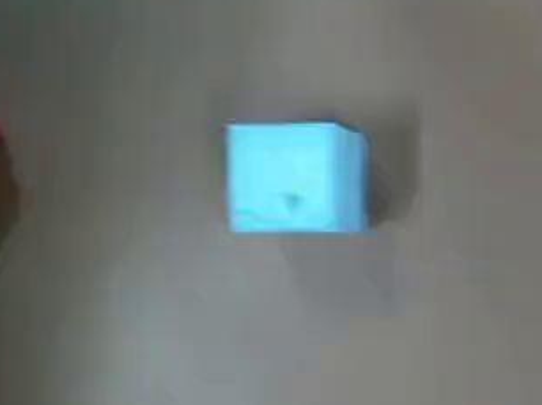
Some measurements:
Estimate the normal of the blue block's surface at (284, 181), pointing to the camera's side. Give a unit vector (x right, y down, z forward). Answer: x=-0.43, y=0.01, z=-0.90
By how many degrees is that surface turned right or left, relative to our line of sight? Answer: Left by 24 degrees.
